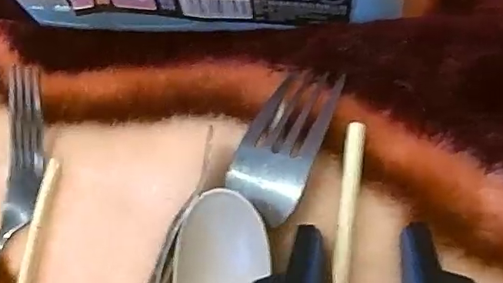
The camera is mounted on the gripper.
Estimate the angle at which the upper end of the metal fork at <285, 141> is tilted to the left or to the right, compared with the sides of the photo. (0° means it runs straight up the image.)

right by 26°

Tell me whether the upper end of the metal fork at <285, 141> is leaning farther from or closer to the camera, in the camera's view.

farther

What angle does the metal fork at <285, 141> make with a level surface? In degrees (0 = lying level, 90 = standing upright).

9°

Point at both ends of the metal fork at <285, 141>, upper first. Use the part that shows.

<322, 66> and <249, 217>

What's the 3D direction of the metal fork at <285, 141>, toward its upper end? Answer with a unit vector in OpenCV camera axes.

(0.43, -0.82, 0.39)

